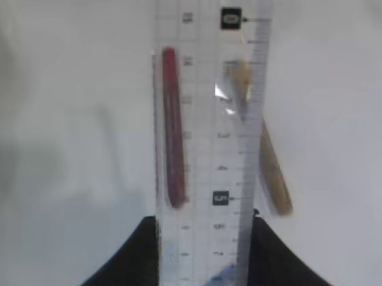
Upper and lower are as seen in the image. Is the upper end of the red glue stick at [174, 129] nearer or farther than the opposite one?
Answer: nearer
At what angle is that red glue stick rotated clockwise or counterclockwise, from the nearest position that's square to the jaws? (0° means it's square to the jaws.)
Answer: 2 degrees counterclockwise
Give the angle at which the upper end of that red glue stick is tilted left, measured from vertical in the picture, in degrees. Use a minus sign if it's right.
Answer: 3
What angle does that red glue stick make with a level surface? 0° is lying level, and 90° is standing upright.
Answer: 37 degrees
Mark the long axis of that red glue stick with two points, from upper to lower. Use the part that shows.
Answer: [170, 47] and [178, 207]
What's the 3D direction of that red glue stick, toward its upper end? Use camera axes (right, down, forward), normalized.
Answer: x=-0.03, y=-0.93, z=-0.37
